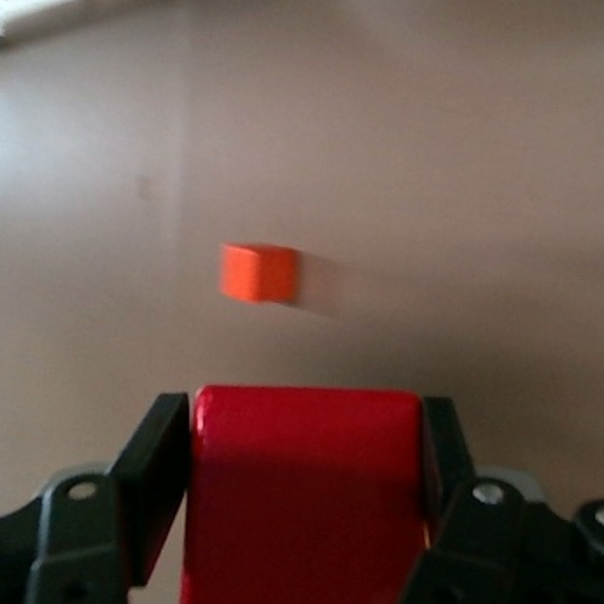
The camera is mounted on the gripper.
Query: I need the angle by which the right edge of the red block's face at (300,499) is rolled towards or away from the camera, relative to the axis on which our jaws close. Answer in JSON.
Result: {"direction": "away", "degrees": 1}
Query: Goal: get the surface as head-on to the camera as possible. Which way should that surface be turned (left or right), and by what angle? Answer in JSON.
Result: {"turn": "right", "degrees": 3}
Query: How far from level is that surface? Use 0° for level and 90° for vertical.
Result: 48°
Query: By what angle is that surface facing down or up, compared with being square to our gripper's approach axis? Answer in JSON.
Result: {"direction": "up", "degrees": 23}
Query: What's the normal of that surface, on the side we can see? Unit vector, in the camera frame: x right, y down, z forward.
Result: (-0.06, -0.11, -0.99)
